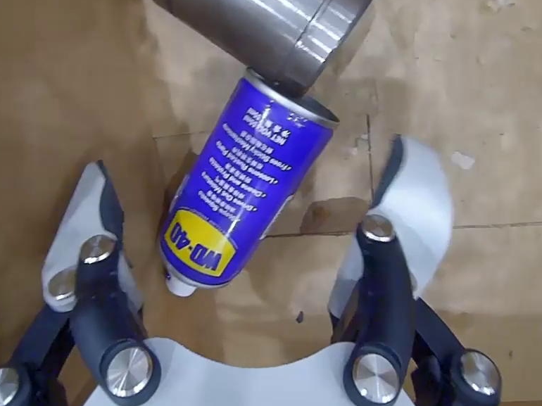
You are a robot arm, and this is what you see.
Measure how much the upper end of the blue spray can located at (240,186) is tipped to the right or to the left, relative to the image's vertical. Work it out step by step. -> Ends: upper (296,89); lower (176,294)
Result: 30 deg right
